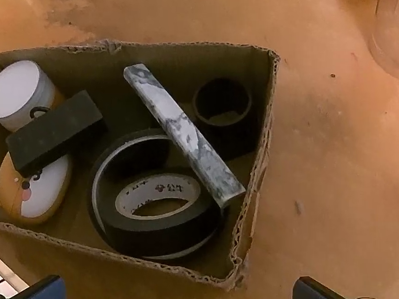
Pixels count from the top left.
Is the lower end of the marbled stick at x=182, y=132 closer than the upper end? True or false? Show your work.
Ends: lower x=235, y=199; upper x=128, y=65
Axis, upper to lower (right, down, forward): x=0.55, y=0.70, z=-0.46
Result: true
